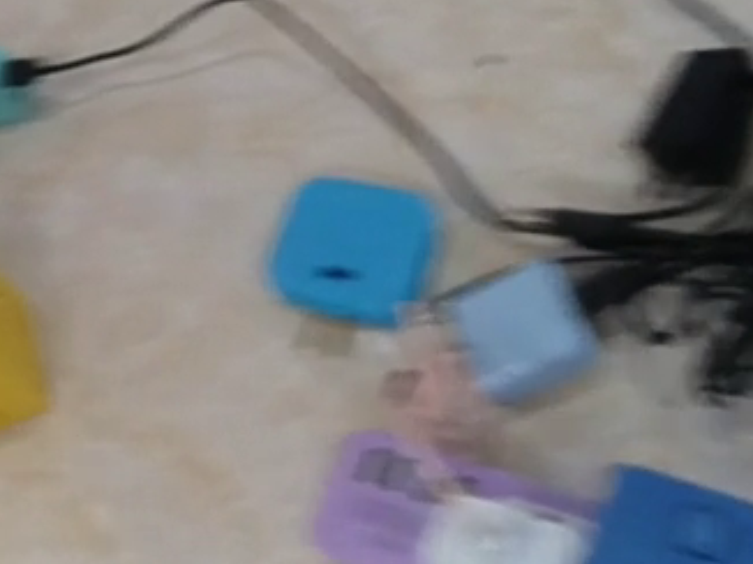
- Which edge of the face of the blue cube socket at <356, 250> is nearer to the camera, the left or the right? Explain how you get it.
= Normal (right, down, forward): [-0.24, -0.39, -0.89]
Result: The right edge.
